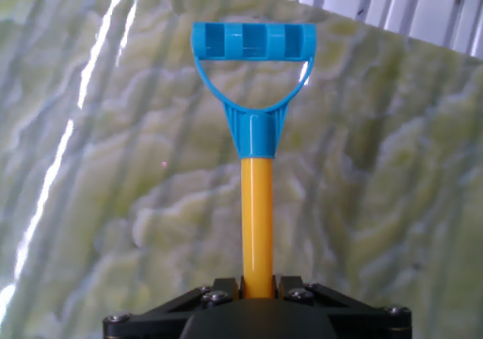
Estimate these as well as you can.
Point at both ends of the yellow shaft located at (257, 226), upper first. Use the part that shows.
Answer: (256, 158) and (258, 297)
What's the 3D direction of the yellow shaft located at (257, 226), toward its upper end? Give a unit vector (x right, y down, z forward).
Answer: x=-0.01, y=-1.00, z=0.09
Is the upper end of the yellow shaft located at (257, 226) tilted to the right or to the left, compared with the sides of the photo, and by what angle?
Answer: 1° left
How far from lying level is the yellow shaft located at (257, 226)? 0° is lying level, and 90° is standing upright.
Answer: 2°
